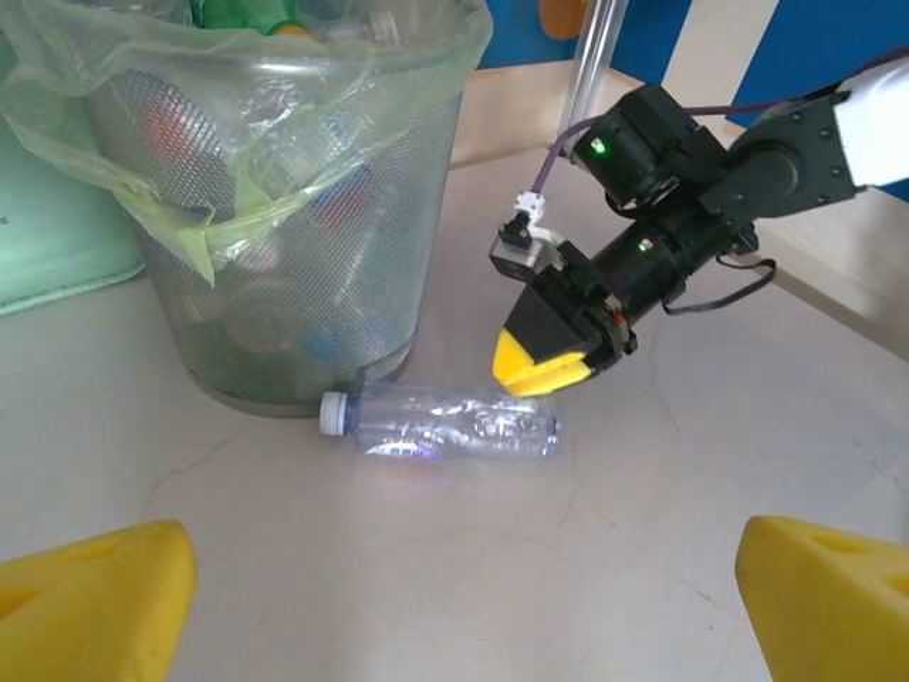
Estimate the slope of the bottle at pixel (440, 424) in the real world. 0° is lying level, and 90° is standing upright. 8 deg
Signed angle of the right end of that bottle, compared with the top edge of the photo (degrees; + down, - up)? 4
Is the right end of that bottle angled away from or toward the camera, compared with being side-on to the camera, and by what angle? 15 deg away from the camera
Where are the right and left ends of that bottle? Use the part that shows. (559, 433) and (320, 414)
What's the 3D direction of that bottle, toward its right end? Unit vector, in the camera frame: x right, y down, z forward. x=0.96, y=0.11, z=0.26
